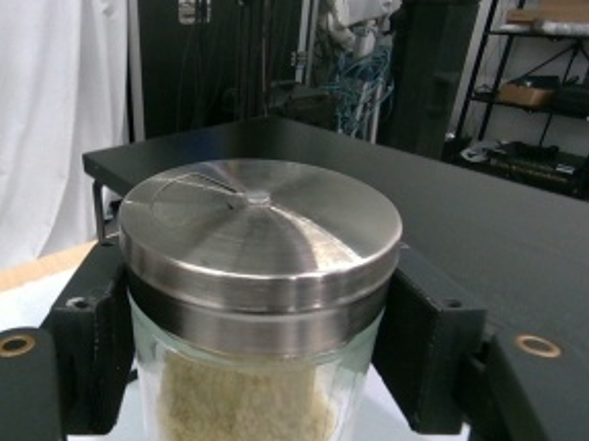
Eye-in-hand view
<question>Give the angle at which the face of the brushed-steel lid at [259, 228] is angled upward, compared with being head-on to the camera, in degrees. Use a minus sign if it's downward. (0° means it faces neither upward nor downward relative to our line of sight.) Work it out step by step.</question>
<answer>Normal (right, down, forward): x=0.10, y=-0.89, z=-0.45
Result: 62</answer>
